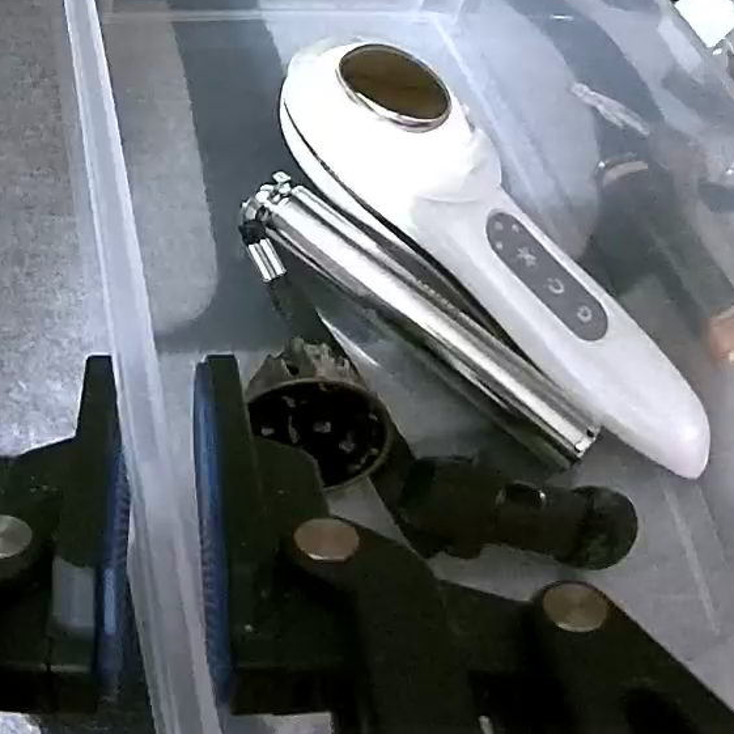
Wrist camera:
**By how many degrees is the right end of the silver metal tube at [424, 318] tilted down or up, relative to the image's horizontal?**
38° down

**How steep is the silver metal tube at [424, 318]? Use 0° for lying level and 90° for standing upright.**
2°

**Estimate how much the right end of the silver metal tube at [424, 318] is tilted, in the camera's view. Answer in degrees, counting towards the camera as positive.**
0

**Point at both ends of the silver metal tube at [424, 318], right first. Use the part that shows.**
[589, 447] and [256, 189]

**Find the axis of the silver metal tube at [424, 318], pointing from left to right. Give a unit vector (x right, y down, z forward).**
x=0.78, y=0.62, z=-0.02

